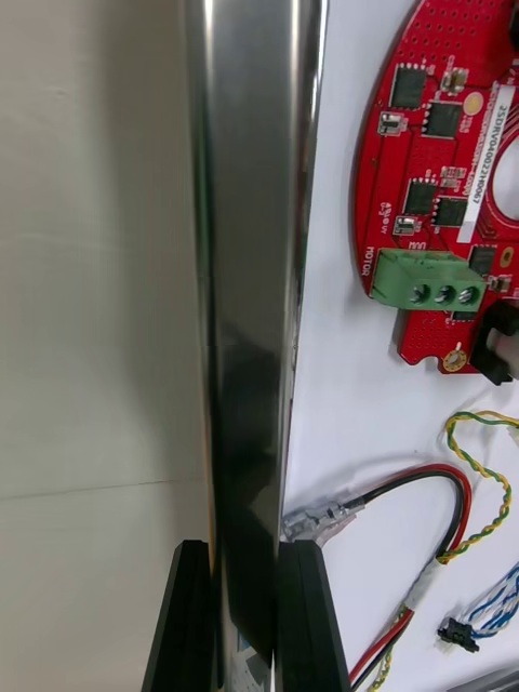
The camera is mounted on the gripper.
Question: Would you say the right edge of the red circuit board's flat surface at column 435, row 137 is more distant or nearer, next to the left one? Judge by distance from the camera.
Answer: more distant

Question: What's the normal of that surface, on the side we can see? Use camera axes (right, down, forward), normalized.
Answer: x=0.21, y=0.45, z=-0.87

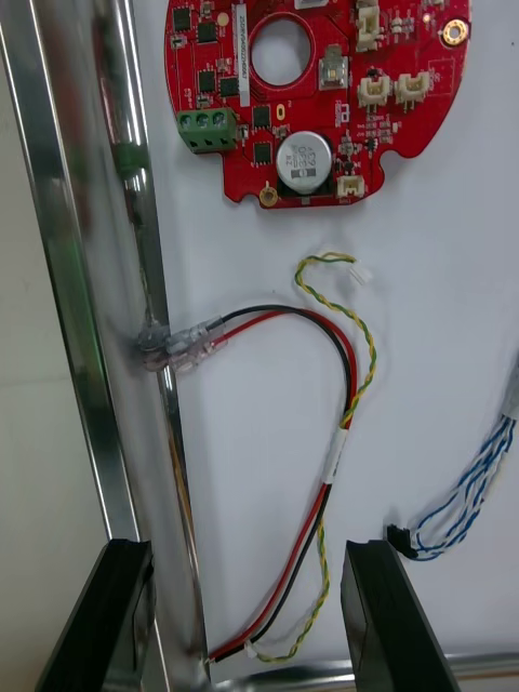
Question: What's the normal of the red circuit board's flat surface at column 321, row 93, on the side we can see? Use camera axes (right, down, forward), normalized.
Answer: x=-0.15, y=0.25, z=-0.96

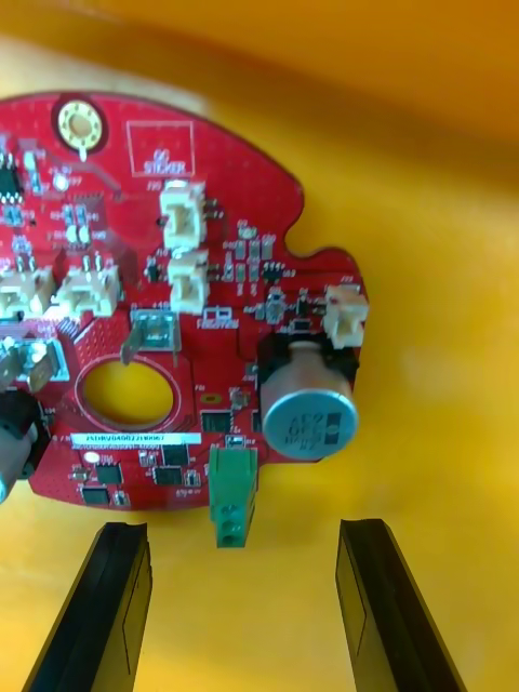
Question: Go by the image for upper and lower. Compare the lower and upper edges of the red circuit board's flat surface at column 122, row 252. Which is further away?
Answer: lower

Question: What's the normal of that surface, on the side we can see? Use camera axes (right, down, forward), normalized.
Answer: x=0.02, y=0.54, z=-0.84

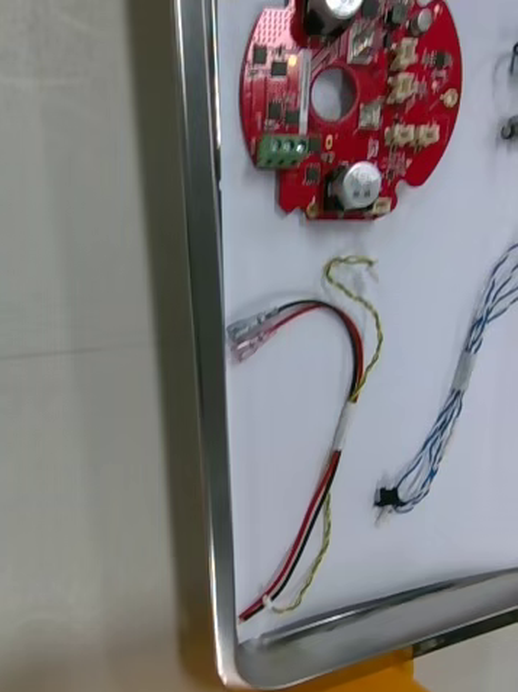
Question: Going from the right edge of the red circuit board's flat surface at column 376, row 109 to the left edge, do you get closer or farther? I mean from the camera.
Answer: closer

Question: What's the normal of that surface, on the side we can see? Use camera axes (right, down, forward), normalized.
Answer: x=0.30, y=0.12, z=-0.95

